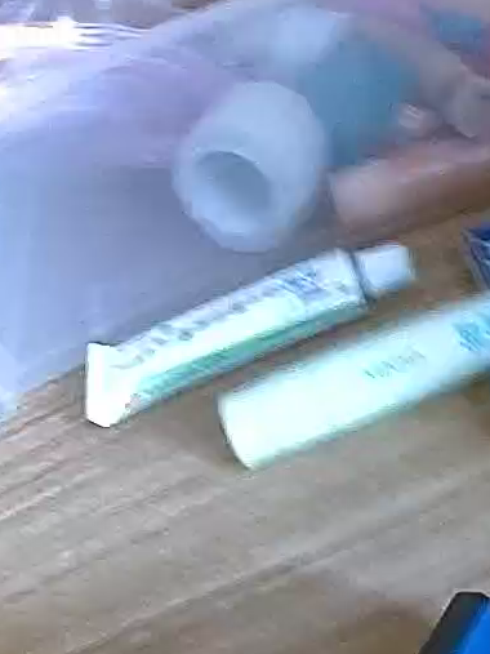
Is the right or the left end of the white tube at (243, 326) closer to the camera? the right end
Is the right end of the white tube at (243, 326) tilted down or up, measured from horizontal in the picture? up
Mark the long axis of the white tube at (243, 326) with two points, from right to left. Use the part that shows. (412, 257) and (81, 404)
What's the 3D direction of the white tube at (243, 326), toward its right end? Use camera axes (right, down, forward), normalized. x=0.92, y=-0.36, z=-0.14
